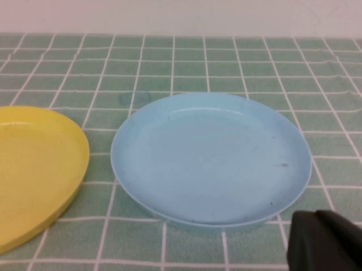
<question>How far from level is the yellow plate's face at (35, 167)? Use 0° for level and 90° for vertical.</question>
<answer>1 degree.</answer>
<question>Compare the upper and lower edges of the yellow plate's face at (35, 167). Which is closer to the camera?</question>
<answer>Lower.</answer>
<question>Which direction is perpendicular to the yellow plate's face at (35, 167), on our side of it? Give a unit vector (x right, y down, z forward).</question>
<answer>[0.00, -0.73, -0.68]</answer>
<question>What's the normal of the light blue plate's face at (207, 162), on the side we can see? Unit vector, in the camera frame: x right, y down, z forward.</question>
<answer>[0.01, -0.74, -0.68]</answer>
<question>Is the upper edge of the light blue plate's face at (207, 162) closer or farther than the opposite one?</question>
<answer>Farther.</answer>
